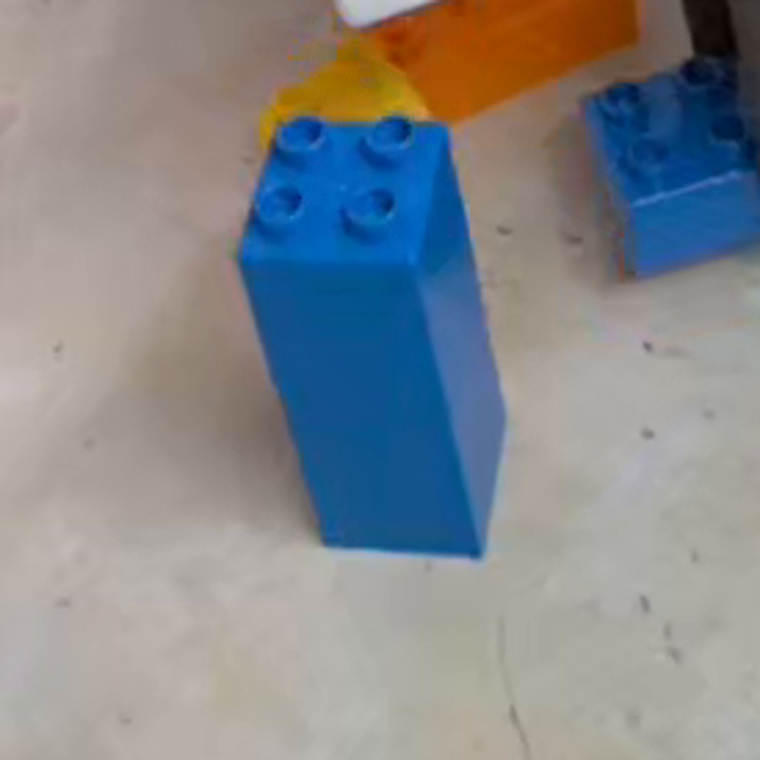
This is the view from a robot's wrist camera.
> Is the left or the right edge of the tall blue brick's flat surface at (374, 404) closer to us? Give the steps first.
Normal (right, down, forward): [-0.15, 0.76, -0.63]
Result: right
